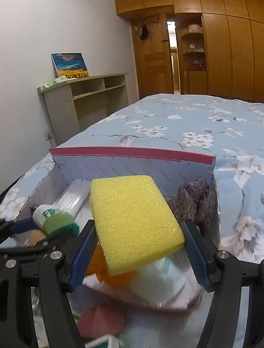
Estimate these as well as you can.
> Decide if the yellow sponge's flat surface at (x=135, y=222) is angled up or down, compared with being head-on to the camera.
up
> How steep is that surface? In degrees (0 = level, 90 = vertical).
12°
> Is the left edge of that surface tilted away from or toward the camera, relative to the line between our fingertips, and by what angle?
toward the camera by 4°
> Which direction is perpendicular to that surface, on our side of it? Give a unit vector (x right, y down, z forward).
x=0.03, y=-0.75, z=-0.66
